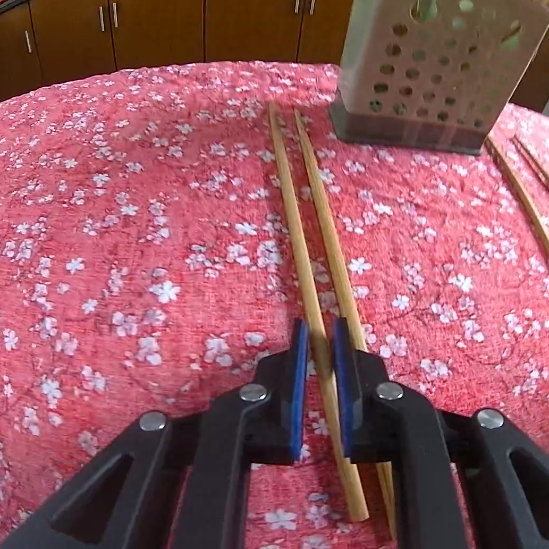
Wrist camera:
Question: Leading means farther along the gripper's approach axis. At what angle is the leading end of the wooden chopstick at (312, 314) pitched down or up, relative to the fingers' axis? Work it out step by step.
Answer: Ends: upper (272, 102); lower (358, 521)
Axis, lower to upper (right, down, forward): (-0.12, -0.85, 0.51)
Fingers: (0.12, -0.34, 0.93)
Result: 40° up

